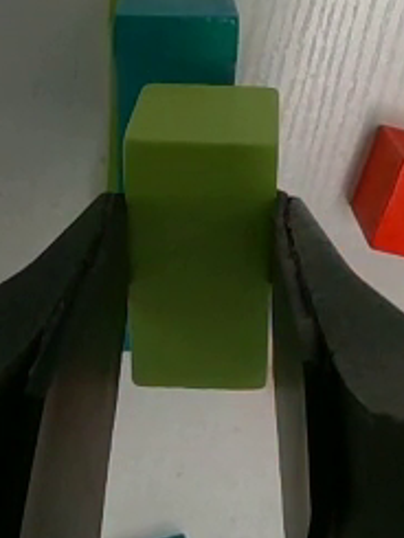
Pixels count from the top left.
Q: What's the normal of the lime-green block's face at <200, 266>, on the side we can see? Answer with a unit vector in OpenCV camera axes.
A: (-0.02, 0.53, -0.85)
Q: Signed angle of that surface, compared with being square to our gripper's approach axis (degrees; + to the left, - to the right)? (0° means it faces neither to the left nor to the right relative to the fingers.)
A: -1
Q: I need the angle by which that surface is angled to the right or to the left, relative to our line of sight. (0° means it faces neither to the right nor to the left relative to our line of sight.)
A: 2 deg to the left
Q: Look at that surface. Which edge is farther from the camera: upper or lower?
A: The lower edge
